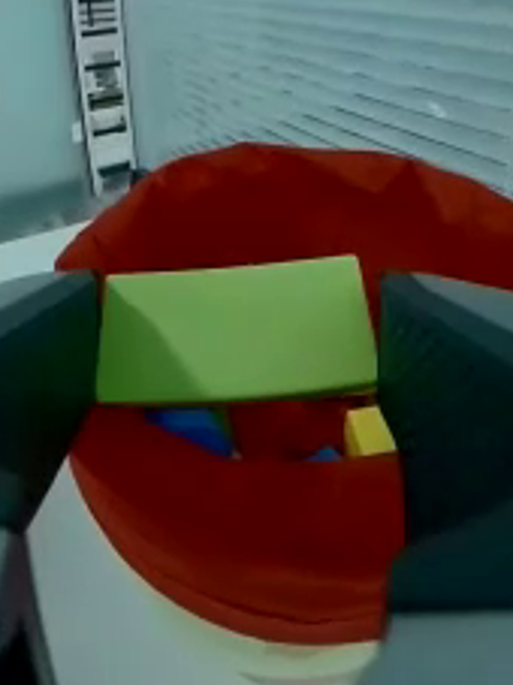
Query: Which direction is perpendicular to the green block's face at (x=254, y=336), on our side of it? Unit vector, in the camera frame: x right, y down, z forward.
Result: x=-0.10, y=-0.13, z=-0.99
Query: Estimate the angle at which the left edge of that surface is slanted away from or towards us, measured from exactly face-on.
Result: Away by 6 degrees
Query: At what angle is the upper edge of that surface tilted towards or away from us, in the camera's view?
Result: Away by 8 degrees
